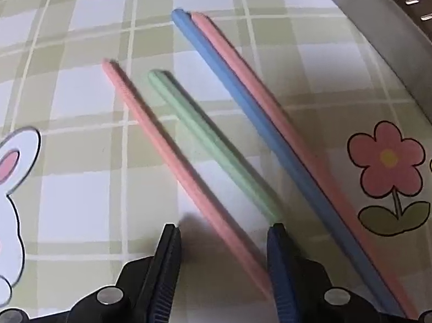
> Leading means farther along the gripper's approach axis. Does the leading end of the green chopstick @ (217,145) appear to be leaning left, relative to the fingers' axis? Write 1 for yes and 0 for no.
1
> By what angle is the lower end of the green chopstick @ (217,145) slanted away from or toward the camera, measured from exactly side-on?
Toward by 22 deg.
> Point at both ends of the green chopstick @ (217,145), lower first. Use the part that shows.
(283,220) and (151,70)
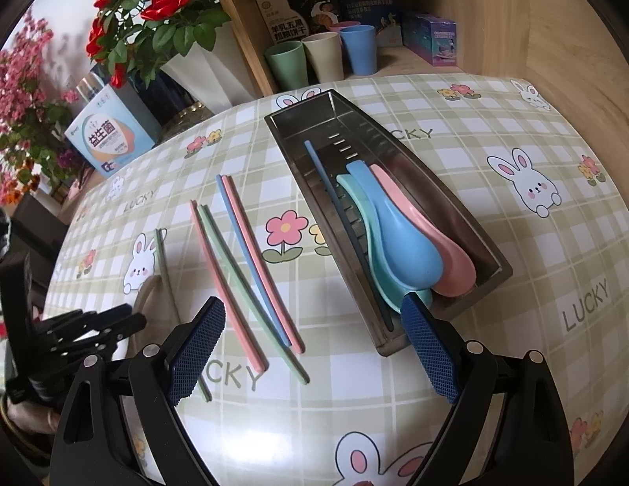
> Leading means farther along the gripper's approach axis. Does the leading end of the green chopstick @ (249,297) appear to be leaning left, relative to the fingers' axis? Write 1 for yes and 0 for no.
1
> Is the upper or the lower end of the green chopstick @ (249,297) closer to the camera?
Lower.
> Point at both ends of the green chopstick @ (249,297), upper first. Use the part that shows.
(200,204) and (306,384)
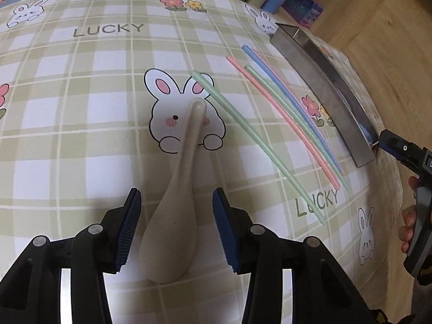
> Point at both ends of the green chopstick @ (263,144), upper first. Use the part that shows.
(190,71) and (325,224)
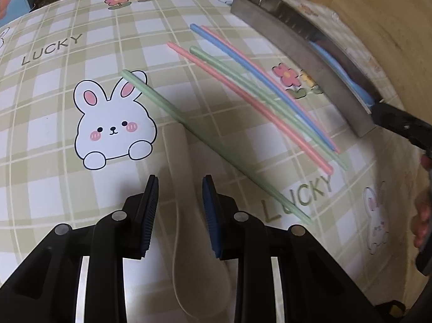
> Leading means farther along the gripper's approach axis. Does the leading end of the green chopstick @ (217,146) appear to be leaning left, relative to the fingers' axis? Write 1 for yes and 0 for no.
1
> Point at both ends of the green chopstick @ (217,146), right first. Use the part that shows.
(310,223) and (121,71)
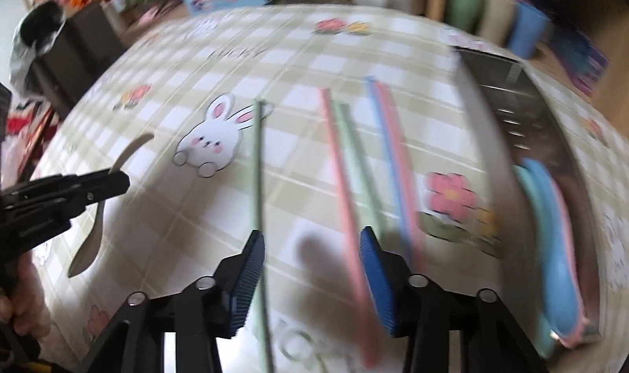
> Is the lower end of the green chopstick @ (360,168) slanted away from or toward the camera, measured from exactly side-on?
Toward.
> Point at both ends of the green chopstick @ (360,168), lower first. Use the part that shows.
(381,238) and (336,99)
